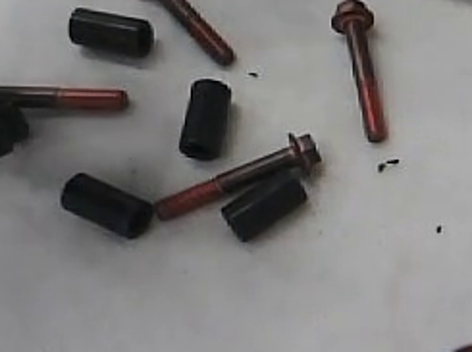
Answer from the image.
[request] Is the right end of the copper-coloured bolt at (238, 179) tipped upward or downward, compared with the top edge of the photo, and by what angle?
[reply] 23 degrees up
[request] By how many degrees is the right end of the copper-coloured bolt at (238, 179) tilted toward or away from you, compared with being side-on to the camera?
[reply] 8 degrees toward
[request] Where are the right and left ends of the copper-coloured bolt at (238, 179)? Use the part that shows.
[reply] (317, 146) and (156, 214)
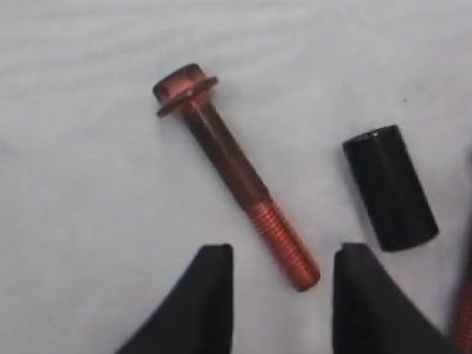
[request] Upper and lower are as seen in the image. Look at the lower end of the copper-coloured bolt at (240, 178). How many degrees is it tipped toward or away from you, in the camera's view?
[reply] 6 degrees away
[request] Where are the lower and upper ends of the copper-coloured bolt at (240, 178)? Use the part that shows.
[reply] (313, 286) and (170, 74)
